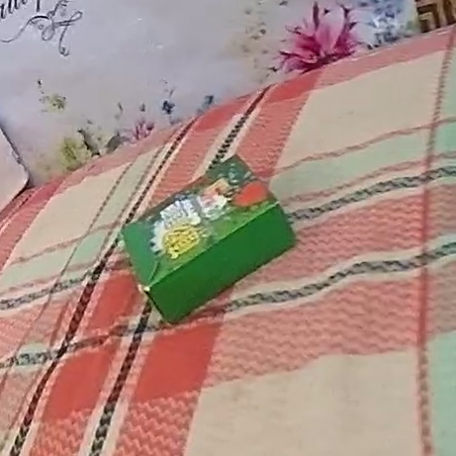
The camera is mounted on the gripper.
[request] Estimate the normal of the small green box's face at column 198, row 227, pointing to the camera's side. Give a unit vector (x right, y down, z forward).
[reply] [-0.43, -0.77, -0.47]
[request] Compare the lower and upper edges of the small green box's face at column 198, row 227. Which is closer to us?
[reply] lower
